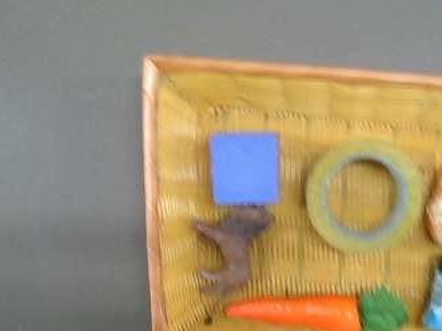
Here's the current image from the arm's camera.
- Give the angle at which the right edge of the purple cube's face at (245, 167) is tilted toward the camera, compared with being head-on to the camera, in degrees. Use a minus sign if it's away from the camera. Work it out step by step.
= Normal (right, down, forward): [-0.15, -0.02, -0.99]
Result: 6
